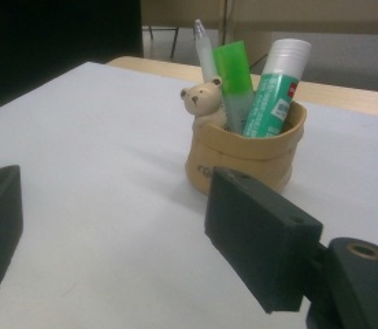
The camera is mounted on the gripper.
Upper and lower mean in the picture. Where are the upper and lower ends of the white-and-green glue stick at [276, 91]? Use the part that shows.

[292, 38] and [261, 139]

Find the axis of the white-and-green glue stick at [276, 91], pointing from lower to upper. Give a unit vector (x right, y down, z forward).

(0.26, -0.97, -0.01)

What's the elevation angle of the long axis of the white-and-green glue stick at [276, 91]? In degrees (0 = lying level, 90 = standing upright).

49 deg.

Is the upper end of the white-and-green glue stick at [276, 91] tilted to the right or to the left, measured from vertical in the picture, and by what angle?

17 deg to the right.

